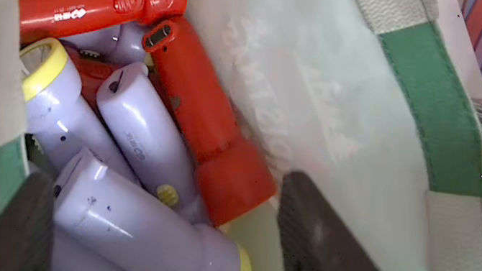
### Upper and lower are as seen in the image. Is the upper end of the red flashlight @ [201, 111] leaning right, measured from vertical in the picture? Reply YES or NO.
NO

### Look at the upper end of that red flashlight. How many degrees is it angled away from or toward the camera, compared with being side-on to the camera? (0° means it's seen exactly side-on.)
toward by 3 degrees

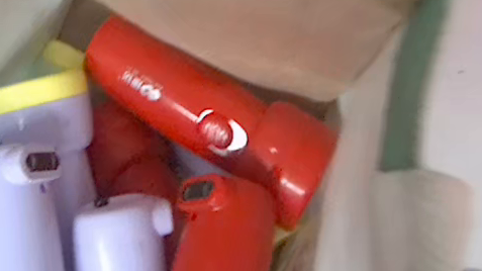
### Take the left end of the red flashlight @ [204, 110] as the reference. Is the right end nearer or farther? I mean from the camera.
nearer

